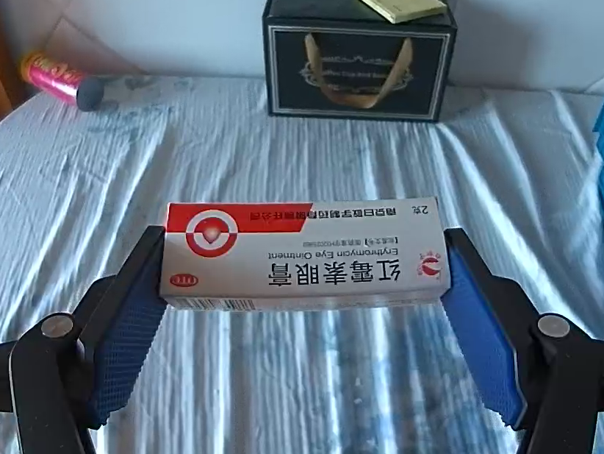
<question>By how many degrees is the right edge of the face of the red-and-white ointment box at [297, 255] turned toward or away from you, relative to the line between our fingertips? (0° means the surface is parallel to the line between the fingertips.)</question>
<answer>Toward by 1 deg.</answer>
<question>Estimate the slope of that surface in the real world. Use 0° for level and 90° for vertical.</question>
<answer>14 deg.</answer>
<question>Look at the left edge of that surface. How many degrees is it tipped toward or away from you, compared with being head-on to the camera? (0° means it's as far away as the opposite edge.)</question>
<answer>Away by 1 deg.</answer>
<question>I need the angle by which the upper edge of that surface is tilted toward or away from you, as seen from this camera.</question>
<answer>Away by 17 deg.</answer>
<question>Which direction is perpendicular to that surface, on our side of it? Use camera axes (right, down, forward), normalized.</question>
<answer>(-0.01, -0.36, -0.93)</answer>
